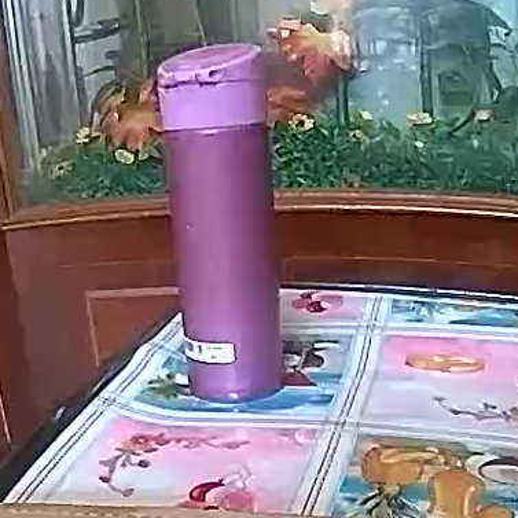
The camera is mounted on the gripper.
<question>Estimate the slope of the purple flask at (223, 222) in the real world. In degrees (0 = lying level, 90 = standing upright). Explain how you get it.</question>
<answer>Ends: upper (209, 45); lower (236, 401)
Axis, lower to upper (right, down, forward): [-0.05, -0.97, -0.22]
Up: [-0.04, -0.97, -0.24]
Result: 89°</answer>
